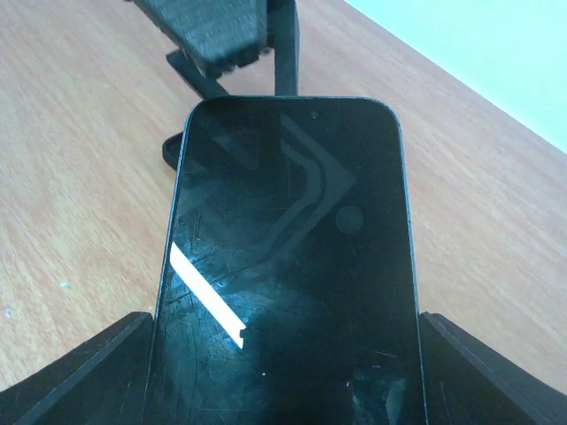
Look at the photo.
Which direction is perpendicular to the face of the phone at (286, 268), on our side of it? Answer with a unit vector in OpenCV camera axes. (-0.01, -0.32, -0.95)
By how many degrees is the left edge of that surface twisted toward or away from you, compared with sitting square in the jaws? 1° away from me.
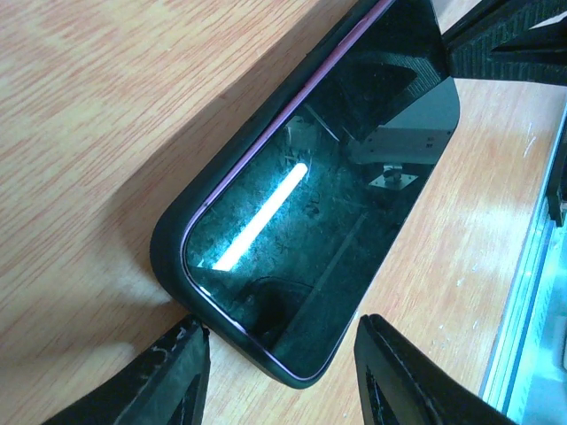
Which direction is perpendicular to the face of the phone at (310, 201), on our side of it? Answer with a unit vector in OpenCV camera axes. (0.64, 0.04, -0.77)
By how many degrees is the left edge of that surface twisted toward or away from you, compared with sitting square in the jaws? 40° toward me.
